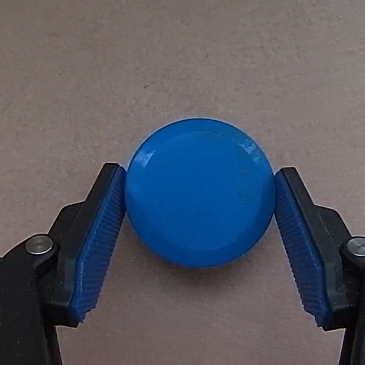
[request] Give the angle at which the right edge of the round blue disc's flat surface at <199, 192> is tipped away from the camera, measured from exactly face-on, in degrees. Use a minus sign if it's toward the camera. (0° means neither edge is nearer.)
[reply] 5
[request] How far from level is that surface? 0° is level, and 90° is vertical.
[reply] 8 deg
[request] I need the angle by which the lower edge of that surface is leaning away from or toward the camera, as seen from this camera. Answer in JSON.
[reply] {"direction": "none", "degrees": 0}
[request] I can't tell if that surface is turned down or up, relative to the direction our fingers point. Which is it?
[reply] Up
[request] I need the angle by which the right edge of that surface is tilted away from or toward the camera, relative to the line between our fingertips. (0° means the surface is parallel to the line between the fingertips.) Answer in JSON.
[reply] {"direction": "away", "degrees": 4}
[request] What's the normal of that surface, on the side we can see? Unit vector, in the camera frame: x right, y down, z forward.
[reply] [0.05, -0.03, -1.00]
